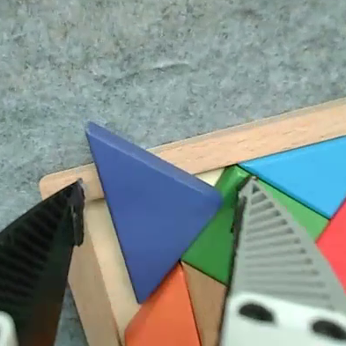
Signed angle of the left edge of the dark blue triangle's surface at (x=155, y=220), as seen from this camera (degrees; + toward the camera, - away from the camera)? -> 5
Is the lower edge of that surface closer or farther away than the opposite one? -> Farther away
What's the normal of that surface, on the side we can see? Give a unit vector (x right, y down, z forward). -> (0.12, 0.40, -0.91)
